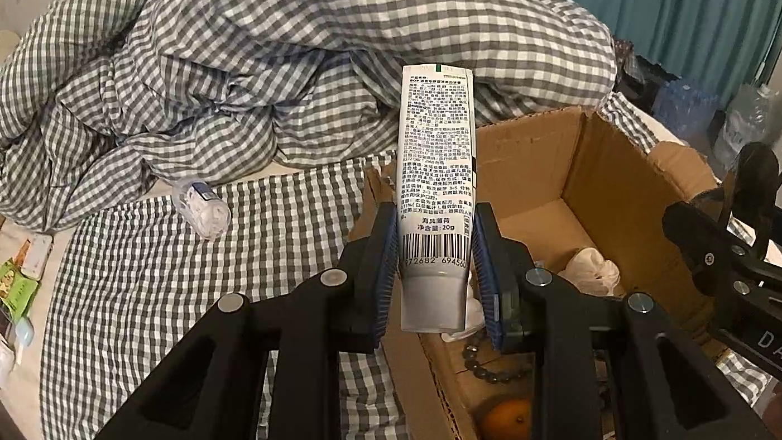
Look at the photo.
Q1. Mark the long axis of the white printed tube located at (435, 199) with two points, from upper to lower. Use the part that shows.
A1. (436, 65) and (433, 332)

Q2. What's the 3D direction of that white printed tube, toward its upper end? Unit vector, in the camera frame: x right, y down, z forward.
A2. x=0.06, y=-0.96, z=0.26

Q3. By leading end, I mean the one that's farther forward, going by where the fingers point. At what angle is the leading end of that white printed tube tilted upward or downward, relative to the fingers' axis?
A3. 44 degrees up

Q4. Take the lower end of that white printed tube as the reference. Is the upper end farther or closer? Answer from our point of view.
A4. farther

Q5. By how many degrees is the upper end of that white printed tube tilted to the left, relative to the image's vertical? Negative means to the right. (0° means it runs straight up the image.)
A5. -1

